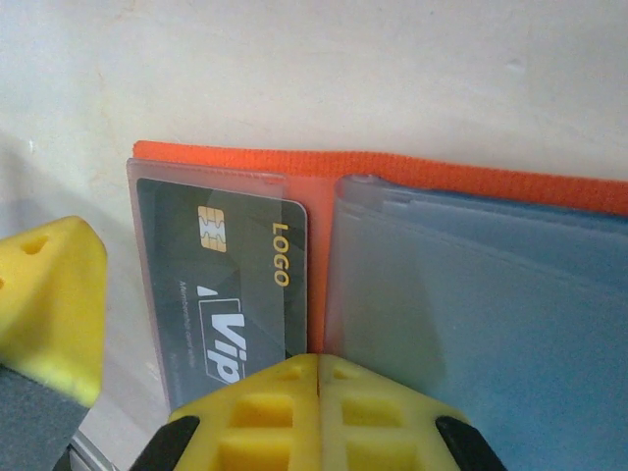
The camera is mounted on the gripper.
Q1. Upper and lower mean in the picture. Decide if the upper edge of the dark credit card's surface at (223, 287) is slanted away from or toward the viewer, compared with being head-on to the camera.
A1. Toward.

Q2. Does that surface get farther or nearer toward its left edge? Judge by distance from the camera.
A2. Farther.

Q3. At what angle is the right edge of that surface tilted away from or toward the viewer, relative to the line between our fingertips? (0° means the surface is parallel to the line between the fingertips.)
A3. Toward by 32 degrees.

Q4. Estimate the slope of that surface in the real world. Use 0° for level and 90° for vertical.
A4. 2 degrees.

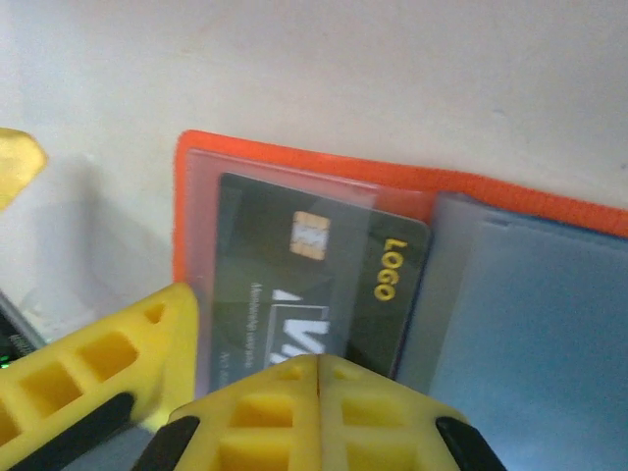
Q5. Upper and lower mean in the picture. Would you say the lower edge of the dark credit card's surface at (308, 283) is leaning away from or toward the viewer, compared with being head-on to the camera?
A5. Away.

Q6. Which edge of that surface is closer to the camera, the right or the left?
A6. Right.

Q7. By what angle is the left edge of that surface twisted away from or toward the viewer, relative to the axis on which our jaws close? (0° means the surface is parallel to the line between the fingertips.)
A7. Away by 22 degrees.

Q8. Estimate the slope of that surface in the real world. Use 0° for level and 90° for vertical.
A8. 13 degrees.

